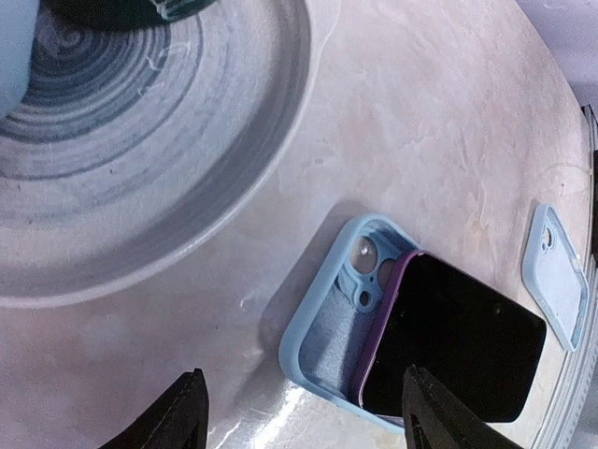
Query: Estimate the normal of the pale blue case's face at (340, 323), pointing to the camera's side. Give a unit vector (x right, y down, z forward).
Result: [0.40, -0.15, -0.90]
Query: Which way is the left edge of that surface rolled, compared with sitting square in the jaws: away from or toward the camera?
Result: toward
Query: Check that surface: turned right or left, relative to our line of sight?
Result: right
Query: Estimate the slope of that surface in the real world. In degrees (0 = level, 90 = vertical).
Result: 2°
